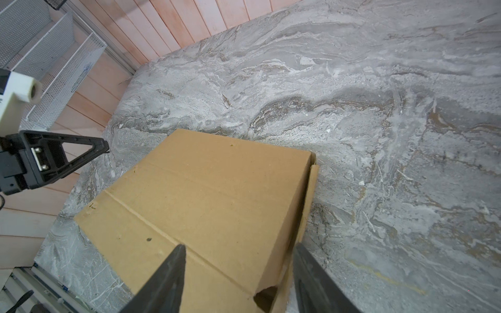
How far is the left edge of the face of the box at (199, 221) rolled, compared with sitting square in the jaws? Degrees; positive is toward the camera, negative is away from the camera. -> -14
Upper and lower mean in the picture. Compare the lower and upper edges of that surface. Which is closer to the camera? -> Lower.
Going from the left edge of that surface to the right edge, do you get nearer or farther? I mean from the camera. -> Nearer.
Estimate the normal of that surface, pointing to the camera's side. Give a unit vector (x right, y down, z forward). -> (-0.19, -0.74, -0.65)
